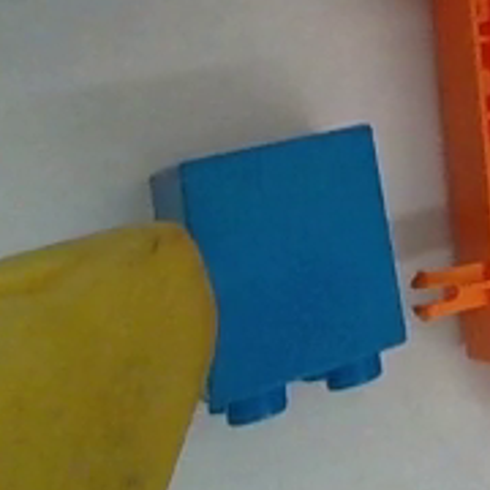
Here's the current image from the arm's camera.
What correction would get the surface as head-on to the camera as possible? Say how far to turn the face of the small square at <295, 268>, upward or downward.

Turn it upward by 2°

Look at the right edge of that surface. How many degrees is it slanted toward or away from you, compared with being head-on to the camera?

Away from me by 13°

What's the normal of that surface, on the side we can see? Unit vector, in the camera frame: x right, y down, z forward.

[0.19, 0.01, -0.98]

